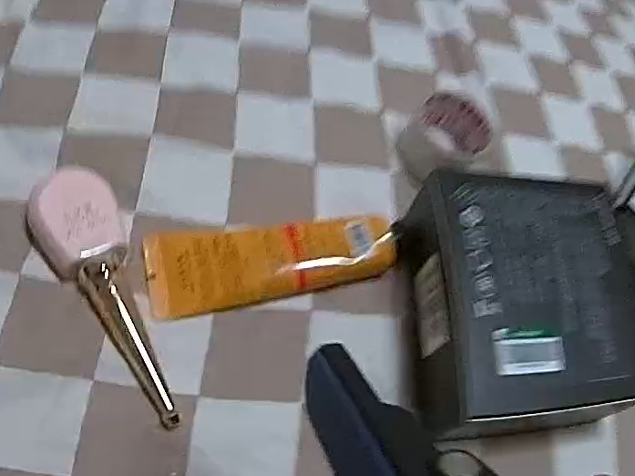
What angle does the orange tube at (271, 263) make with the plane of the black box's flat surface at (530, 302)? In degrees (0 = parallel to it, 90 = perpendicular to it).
3 degrees.
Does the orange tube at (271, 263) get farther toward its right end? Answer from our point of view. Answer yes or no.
Yes.
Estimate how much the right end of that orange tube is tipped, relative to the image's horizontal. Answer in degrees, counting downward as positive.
-11
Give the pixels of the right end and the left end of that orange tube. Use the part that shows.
(393, 237) and (147, 286)
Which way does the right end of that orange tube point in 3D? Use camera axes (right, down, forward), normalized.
x=0.95, y=-0.19, z=0.25
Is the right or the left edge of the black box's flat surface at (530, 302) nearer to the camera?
The left edge.
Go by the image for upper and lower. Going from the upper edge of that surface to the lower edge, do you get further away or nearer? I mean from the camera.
Nearer.
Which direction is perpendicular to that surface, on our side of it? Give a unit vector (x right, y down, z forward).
x=0.19, y=-0.47, z=-0.86
